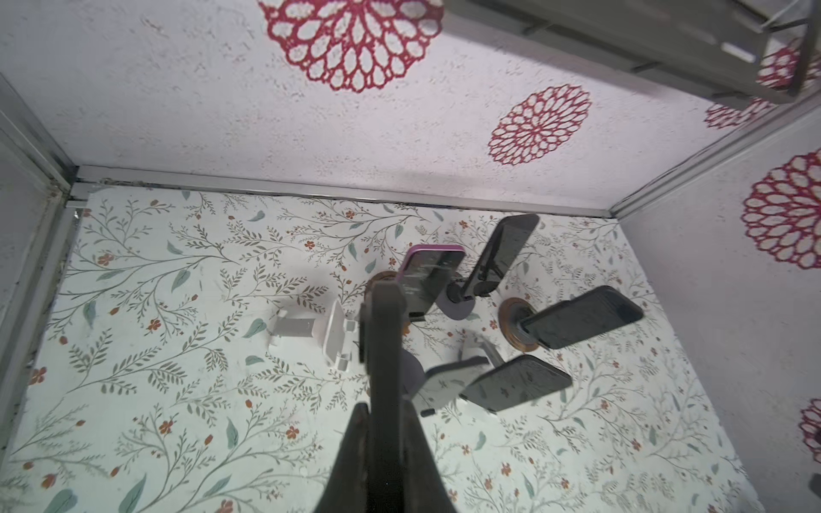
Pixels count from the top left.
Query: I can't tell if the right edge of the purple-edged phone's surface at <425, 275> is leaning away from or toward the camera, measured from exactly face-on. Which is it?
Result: away
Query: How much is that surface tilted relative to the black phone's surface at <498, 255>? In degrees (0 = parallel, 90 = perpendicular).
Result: 11 degrees
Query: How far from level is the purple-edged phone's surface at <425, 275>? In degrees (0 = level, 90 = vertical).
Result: 77 degrees
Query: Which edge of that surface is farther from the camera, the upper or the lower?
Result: lower
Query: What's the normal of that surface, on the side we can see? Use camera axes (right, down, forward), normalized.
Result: x=0.24, y=0.78, z=-0.58
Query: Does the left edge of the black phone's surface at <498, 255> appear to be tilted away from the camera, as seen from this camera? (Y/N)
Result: N
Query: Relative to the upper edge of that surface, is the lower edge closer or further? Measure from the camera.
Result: further
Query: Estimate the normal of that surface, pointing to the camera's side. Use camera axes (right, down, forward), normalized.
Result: x=0.40, y=0.68, z=-0.61
